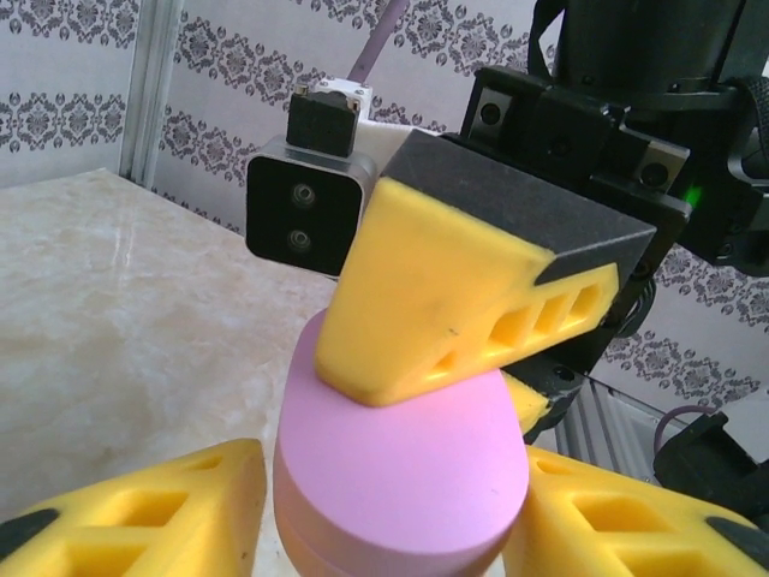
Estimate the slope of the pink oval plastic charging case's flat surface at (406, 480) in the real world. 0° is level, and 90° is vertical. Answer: 15 deg.
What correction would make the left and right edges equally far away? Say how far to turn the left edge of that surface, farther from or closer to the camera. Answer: Turn it 11 deg farther from the camera.
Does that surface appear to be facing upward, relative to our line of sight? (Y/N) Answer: Y
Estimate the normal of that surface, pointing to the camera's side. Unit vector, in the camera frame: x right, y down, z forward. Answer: (0.13, -0.82, -0.56)
